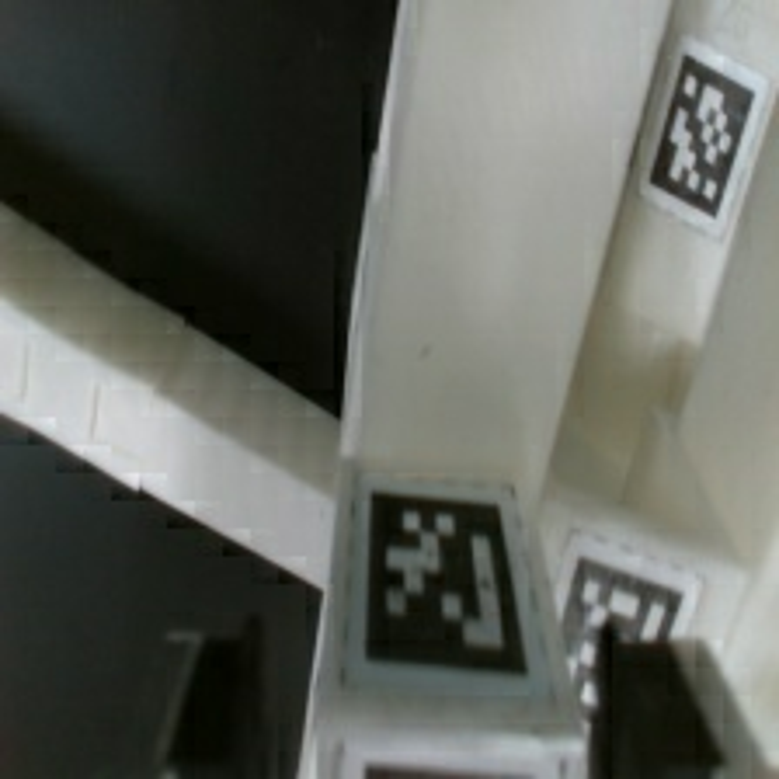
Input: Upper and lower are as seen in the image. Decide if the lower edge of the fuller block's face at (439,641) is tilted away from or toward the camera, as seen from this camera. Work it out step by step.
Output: Normal (right, down, forward): (0.04, -0.86, -0.51)
Result: Toward.
